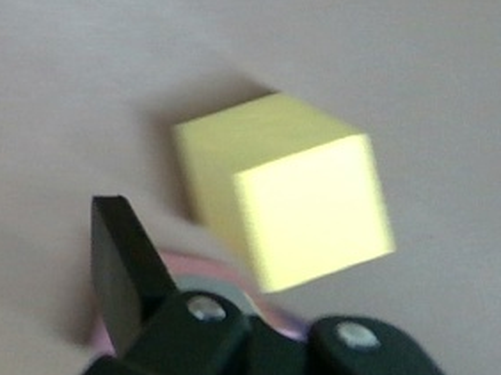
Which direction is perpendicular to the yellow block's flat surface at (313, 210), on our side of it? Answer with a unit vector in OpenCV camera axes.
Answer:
x=0.45, y=0.34, z=-0.82
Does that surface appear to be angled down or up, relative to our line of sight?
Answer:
Down.
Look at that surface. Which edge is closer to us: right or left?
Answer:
Left.
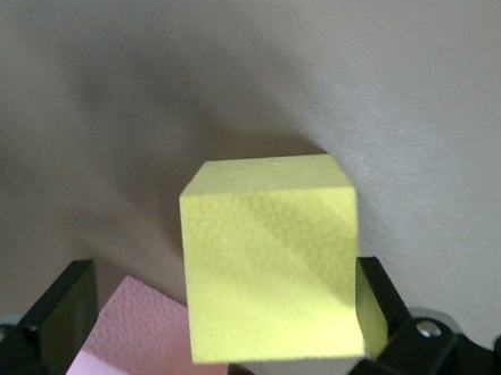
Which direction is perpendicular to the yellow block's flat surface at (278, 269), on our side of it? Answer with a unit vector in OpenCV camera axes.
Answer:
x=-0.05, y=0.19, z=-0.98
